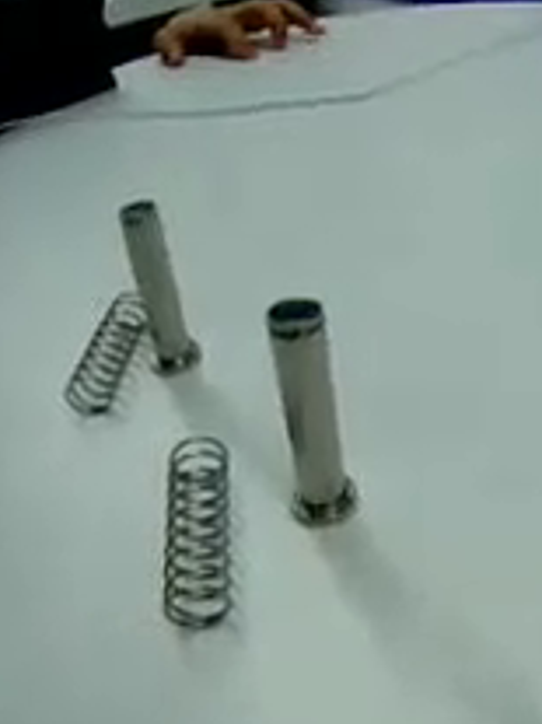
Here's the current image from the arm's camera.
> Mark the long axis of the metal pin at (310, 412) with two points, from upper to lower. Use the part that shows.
(292, 299) and (330, 524)
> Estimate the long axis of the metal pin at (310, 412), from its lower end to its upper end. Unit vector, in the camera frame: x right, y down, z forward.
(-0.17, -0.80, -0.58)
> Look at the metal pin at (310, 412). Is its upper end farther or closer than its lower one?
Closer
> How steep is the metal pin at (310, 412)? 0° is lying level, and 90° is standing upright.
89 degrees
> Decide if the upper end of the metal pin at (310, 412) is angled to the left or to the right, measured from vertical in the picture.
To the left
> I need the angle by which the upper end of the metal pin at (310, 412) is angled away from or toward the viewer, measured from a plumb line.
Toward the viewer by 1 degree
